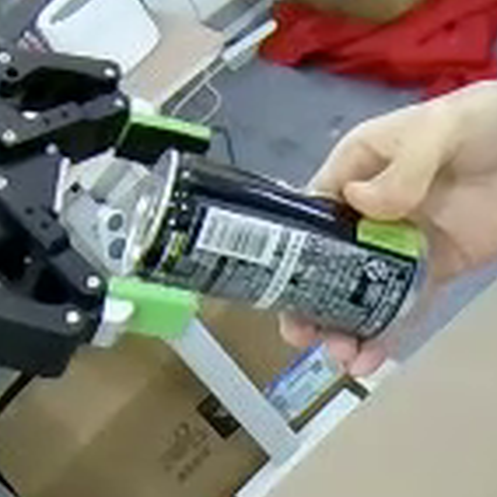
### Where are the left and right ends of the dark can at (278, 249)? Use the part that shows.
(139, 208) and (417, 294)

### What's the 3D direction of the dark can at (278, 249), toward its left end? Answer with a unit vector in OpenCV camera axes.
[-0.88, -0.30, -0.36]

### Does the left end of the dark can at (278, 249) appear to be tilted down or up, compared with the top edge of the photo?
Up

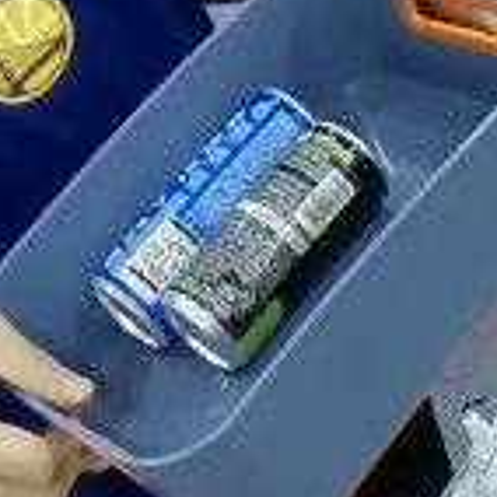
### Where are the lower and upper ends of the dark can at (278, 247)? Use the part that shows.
(198, 351) and (361, 145)

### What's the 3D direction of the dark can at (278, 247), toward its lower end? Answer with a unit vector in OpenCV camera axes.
[-0.60, 0.74, -0.31]

